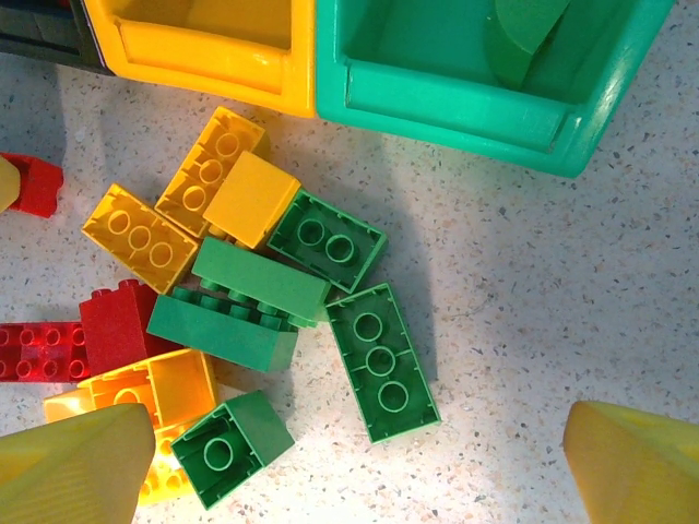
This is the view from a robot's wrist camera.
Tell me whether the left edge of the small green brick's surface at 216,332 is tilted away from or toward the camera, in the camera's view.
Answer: away
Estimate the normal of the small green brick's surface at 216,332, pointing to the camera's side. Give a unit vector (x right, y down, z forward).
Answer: [-0.17, -0.17, -0.97]
